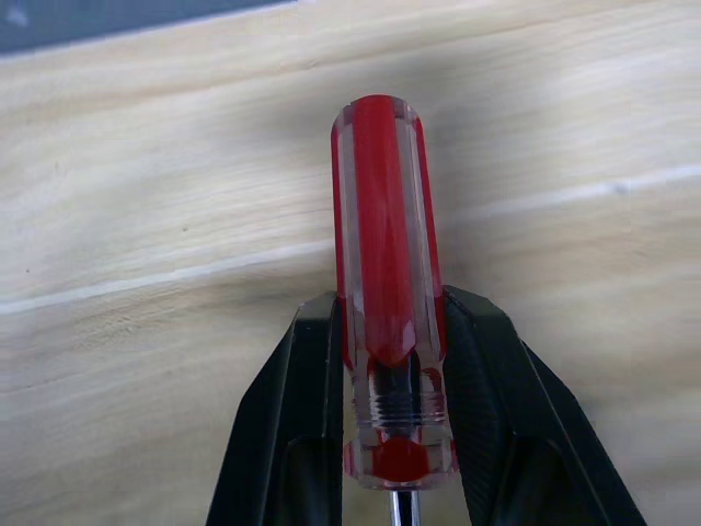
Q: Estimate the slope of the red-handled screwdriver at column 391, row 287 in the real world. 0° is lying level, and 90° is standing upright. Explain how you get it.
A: Ends: upper column 375, row 94; lower column 407, row 489
Axis, lower to upper (right, down, forward): (-0.06, -0.97, 0.24)
Up: (-0.06, -0.33, -0.94)
Result: 5°
